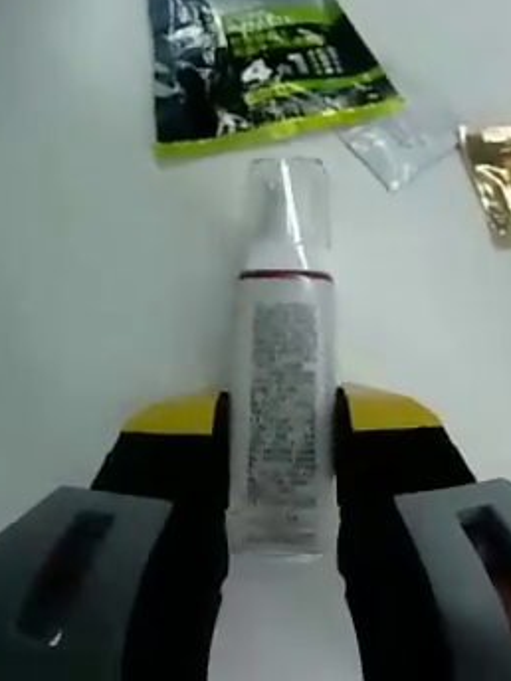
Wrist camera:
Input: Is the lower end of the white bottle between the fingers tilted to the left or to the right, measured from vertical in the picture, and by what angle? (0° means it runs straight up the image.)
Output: to the left by 1°
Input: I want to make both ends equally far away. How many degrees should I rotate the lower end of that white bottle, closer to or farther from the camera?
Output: turn it farther from the camera by 15°
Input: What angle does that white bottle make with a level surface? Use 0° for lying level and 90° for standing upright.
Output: 4°
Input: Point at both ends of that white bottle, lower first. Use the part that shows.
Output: (278, 553) and (284, 158)
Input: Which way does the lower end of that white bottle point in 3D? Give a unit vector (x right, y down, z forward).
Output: x=-0.04, y=0.97, z=-0.25
